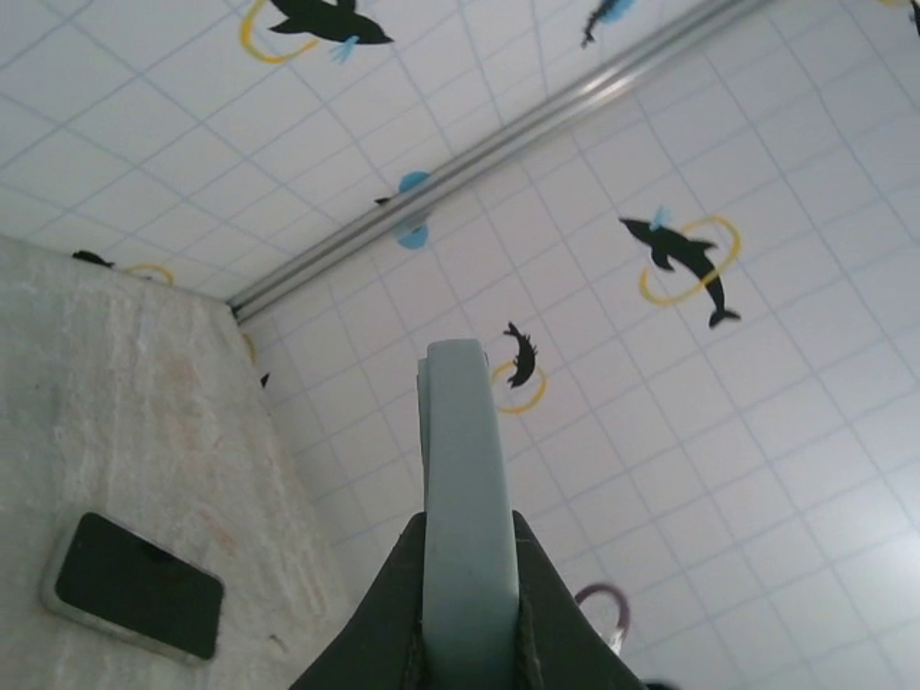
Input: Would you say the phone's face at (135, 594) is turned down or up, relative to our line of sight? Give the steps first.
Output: Normal (right, down, forward): x=0.87, y=-0.46, z=-0.16
Result: up
